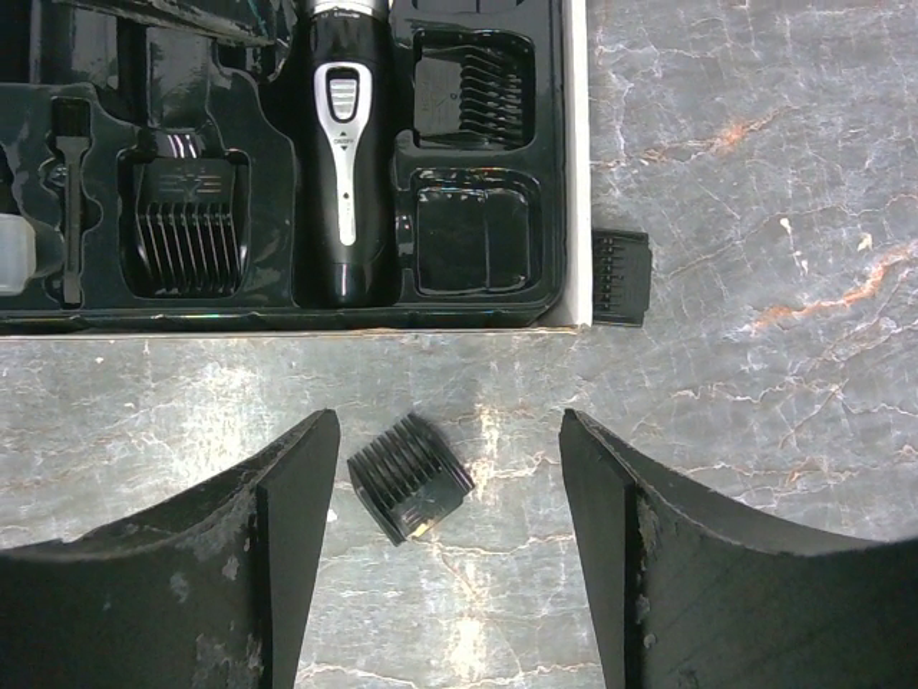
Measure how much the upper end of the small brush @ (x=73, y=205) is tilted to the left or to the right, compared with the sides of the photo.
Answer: 0 degrees.
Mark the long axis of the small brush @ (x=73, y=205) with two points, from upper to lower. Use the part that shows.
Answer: (x=72, y=98) and (x=73, y=306)
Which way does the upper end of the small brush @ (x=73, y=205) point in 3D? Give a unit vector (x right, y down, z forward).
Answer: [-0.01, -1.00, 0.01]
